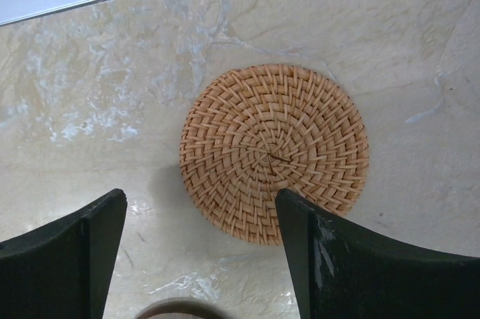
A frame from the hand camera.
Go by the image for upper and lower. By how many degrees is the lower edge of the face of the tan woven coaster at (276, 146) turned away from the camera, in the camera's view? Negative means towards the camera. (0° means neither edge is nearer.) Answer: 0
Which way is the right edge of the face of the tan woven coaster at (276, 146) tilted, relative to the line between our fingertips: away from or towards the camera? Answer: towards
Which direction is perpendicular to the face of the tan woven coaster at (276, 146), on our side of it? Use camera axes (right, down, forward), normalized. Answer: (-0.05, 0.04, -1.00)
